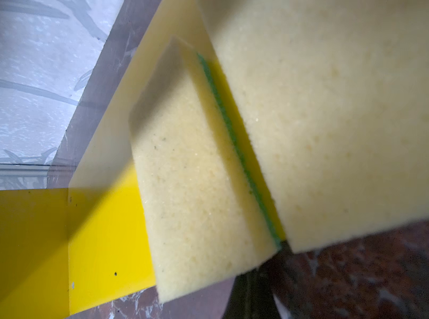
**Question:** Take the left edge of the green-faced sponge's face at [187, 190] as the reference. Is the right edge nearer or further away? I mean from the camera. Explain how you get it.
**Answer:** Normal (right, down, forward): (-0.71, -0.08, -0.70)
Result: Nearer.

